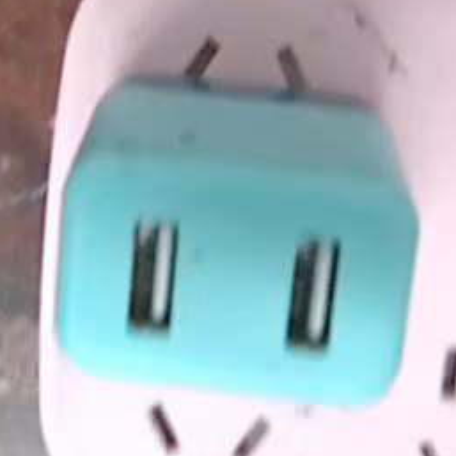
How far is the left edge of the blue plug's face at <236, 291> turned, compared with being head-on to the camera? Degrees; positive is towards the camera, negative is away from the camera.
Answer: -2
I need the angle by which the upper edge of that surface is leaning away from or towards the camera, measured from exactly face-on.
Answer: Towards by 20 deg.
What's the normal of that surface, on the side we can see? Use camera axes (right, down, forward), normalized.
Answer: [-0.03, 0.29, -0.96]
